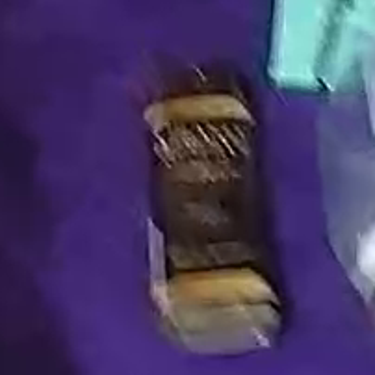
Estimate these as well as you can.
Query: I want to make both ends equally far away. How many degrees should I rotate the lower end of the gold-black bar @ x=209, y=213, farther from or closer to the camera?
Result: turn it farther from the camera by 47°
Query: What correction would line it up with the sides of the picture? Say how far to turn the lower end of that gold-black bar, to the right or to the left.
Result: turn it left by 6°
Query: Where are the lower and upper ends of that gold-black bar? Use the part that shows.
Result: x=225, y=356 and x=195, y=70
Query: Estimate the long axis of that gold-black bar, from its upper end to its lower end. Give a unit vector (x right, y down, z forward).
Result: (0.07, 0.68, -0.73)
